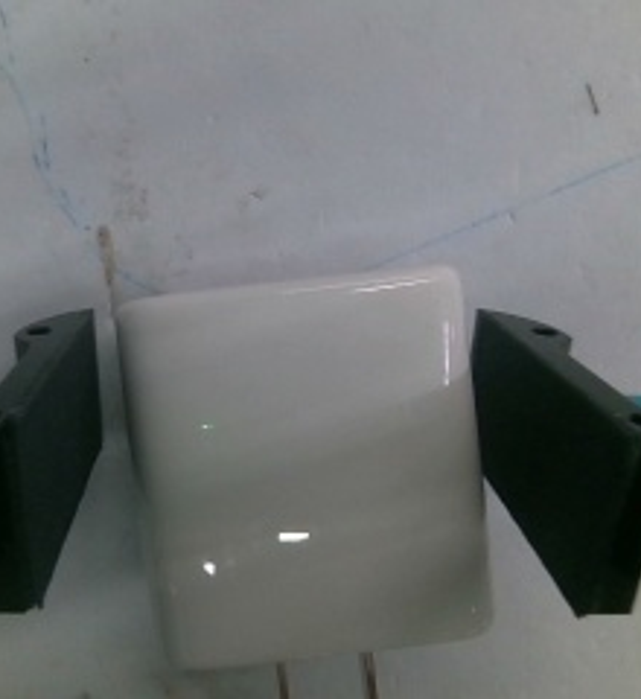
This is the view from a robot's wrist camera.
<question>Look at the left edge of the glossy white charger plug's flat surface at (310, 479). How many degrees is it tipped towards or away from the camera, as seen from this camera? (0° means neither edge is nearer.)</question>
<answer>7 deg towards</answer>
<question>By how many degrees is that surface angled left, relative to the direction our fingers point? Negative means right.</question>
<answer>1</answer>
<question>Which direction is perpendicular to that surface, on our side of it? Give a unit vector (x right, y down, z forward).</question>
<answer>(0.13, 0.03, -0.99)</answer>
